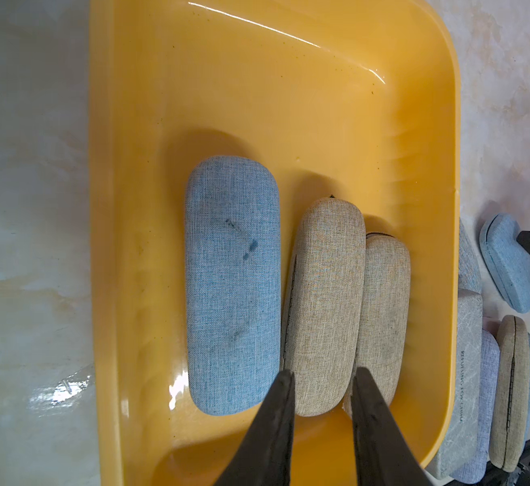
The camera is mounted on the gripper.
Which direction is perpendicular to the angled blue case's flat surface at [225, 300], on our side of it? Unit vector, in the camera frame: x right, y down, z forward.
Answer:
x=0.18, y=0.07, z=-0.98
